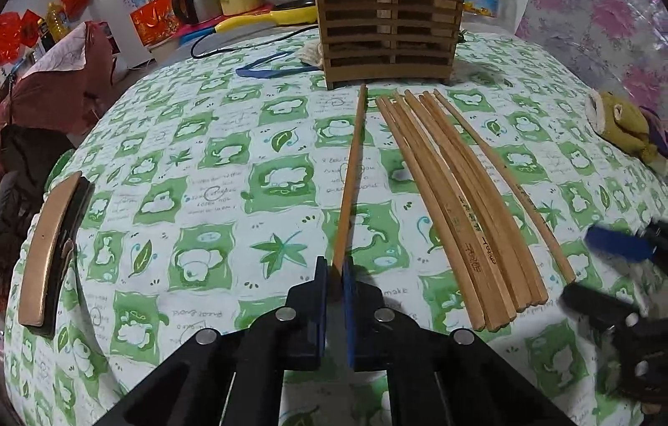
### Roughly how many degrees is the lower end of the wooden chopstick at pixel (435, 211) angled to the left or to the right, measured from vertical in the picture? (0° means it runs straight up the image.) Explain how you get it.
Ends: lower (480, 329); upper (377, 99)
Result: 24° right

